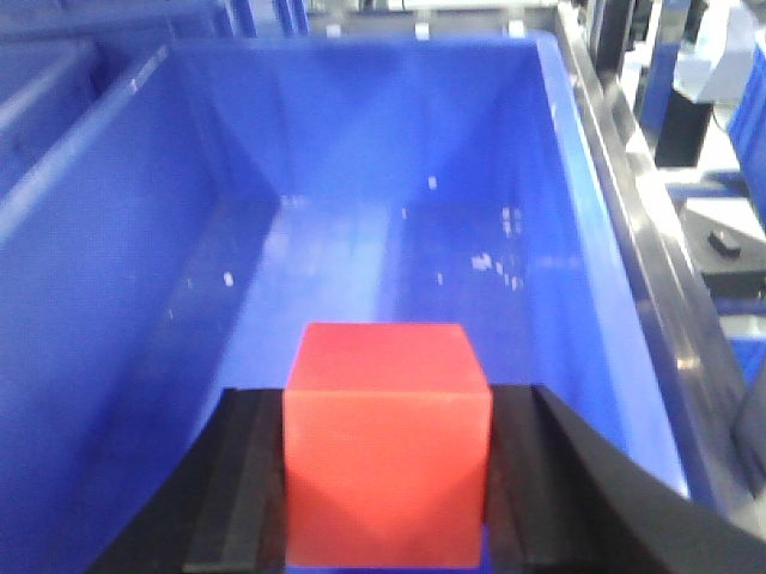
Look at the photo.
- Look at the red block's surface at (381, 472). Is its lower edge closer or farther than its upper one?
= Farther
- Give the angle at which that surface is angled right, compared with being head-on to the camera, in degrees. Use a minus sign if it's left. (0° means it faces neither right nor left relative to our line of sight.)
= 0
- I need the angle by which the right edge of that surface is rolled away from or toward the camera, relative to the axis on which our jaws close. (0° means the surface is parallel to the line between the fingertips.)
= 0 degrees
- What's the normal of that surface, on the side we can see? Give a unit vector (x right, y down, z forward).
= [0.00, 0.30, -0.95]
